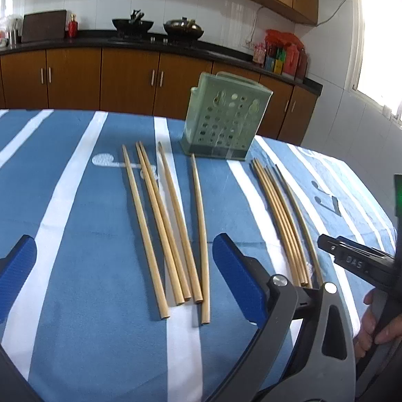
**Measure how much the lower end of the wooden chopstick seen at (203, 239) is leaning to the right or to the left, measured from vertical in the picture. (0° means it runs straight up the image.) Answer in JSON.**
{"direction": "right", "degrees": 5}

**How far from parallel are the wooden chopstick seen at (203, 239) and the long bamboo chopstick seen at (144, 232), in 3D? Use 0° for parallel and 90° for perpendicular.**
18 degrees

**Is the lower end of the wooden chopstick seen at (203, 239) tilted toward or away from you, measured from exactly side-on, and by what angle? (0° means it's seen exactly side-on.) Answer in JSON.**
{"direction": "toward", "degrees": 44}

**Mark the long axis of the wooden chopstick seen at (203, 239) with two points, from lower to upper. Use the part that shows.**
(205, 324) and (192, 154)

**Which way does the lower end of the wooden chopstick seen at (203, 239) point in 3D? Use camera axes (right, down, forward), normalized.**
(0.10, 0.68, -0.73)

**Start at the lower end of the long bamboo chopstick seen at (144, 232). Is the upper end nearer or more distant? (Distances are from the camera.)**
more distant

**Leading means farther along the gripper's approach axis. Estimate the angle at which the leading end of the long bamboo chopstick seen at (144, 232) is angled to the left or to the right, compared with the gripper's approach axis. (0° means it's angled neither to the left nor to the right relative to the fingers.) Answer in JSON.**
{"direction": "left", "degrees": 8}

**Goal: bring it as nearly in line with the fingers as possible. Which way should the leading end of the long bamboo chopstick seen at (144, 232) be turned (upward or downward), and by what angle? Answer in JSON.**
{"turn": "down", "degrees": 24}

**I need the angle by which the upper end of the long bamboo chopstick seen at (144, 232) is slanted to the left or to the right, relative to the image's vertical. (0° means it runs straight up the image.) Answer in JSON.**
{"direction": "left", "degrees": 14}

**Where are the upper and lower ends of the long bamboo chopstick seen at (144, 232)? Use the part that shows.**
(122, 145) and (165, 318)

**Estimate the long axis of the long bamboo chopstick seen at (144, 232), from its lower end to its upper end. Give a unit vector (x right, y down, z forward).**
(-0.38, -0.70, 0.61)

